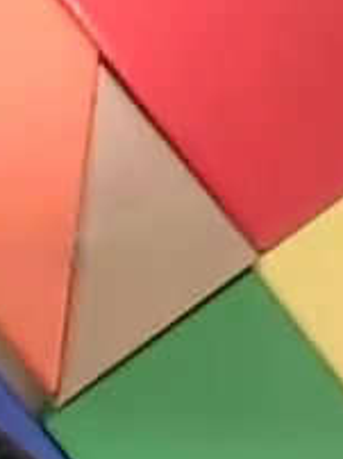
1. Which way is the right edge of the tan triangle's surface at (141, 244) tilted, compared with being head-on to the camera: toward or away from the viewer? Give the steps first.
Normal (right, down, forward): [0.23, 0.13, -0.96]
Result: away
